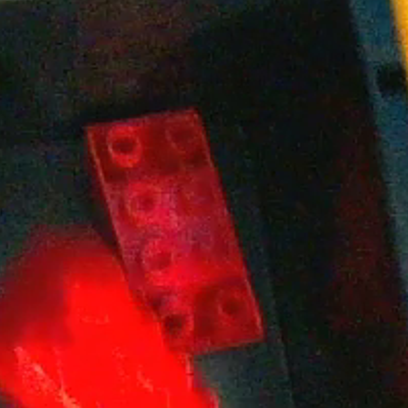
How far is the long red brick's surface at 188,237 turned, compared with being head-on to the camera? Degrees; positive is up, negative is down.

17

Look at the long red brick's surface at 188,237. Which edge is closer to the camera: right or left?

the left edge

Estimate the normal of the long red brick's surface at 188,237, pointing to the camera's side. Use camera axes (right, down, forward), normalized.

[0.19, -0.33, -0.92]

